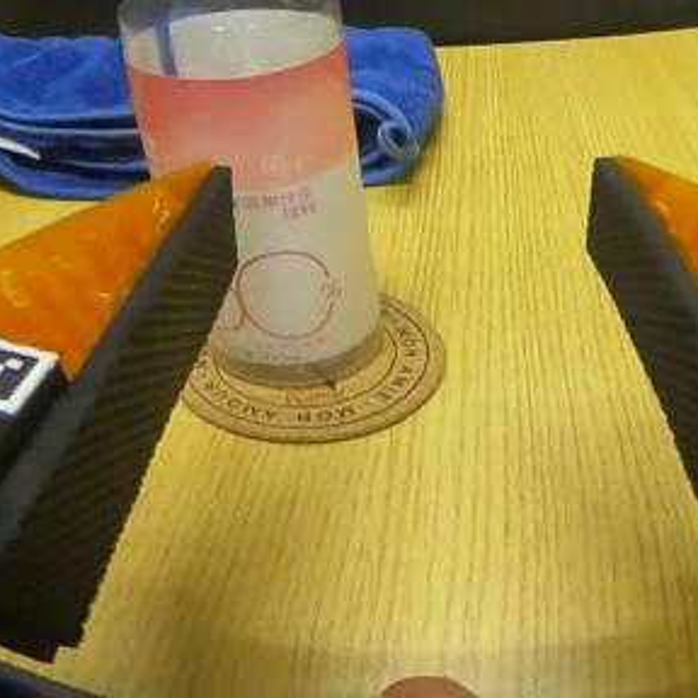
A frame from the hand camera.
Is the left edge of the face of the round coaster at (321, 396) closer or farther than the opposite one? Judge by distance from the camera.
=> farther
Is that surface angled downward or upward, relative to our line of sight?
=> up
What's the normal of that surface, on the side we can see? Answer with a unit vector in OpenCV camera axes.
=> (-0.12, -0.65, -0.75)
